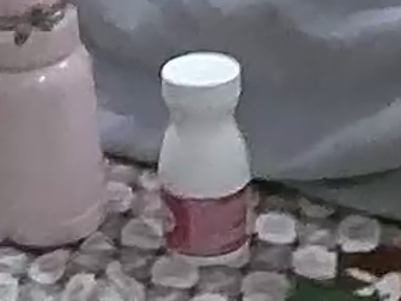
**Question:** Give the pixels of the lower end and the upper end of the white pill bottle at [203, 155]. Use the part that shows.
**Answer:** [208, 258] and [199, 52]

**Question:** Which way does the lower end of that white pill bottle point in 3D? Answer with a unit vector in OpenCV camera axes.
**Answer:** (0.04, 0.93, 0.37)

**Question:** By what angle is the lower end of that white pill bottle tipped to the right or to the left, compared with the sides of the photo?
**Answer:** right by 3 deg

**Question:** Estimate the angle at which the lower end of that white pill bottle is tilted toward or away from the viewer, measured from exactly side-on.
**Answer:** away by 22 deg

